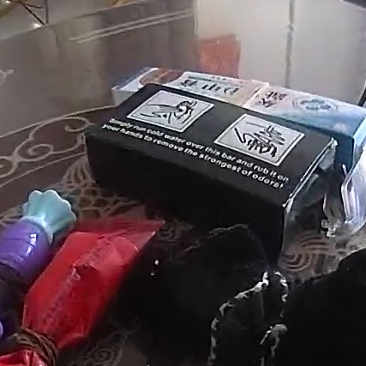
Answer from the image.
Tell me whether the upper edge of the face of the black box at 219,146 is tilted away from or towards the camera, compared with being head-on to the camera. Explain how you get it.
Normal (right, down, forward): x=-0.04, y=-0.80, z=-0.59
Result: away from the camera
